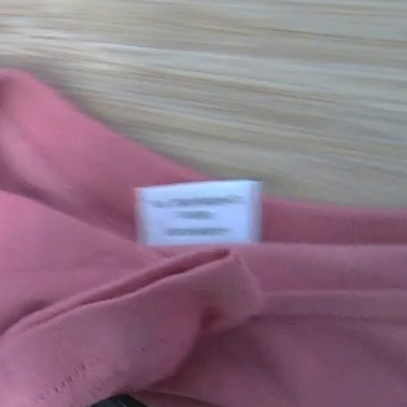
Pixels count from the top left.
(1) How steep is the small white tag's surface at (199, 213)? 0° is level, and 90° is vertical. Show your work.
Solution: Normal (right, down, forward): [-0.22, -0.09, -0.97]
Up: [-0.25, -0.08, -0.97]
Result: 2 degrees
